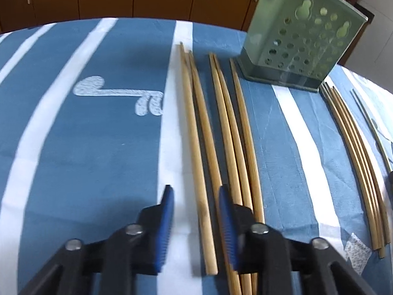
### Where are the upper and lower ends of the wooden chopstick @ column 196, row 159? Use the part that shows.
column 181, row 43 and column 212, row 275

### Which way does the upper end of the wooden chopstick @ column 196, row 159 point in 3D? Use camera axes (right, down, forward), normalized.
[-0.11, -0.83, 0.55]

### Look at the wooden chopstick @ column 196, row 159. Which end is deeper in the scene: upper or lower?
upper

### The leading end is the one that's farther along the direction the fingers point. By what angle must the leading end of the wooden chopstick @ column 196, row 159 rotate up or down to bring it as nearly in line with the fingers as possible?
turn it down by 40 deg

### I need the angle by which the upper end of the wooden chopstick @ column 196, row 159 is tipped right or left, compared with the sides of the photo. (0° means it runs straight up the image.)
left by 7 deg

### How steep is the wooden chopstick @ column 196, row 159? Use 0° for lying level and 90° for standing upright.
1 deg

